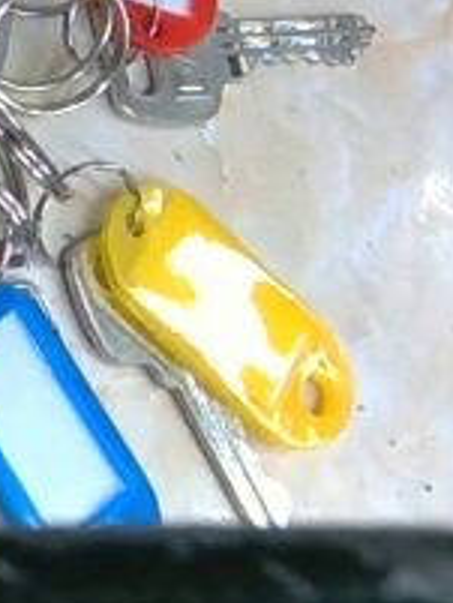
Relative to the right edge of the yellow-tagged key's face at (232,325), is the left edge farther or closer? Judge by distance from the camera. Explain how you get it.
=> Normal (right, down, forward): [0.68, -0.08, -0.73]
Result: closer
